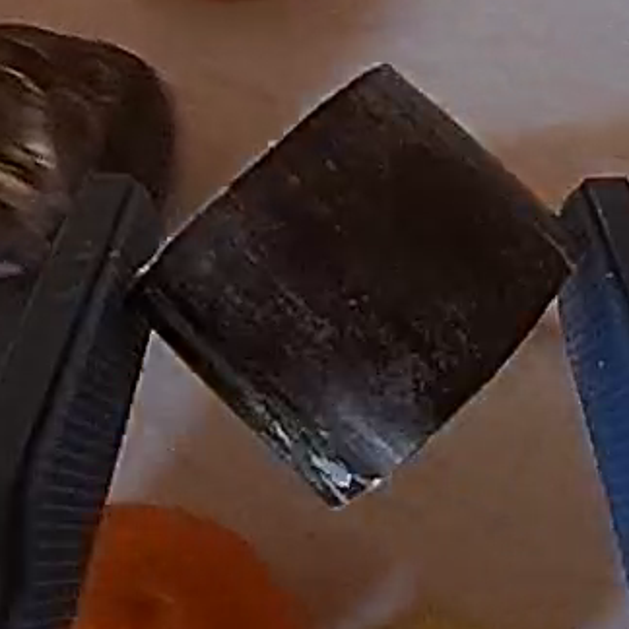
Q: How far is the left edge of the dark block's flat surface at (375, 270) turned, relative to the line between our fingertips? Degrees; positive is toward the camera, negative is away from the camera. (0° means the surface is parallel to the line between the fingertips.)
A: 2
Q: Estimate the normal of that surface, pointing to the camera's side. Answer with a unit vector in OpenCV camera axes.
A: (0.01, -0.10, -0.99)
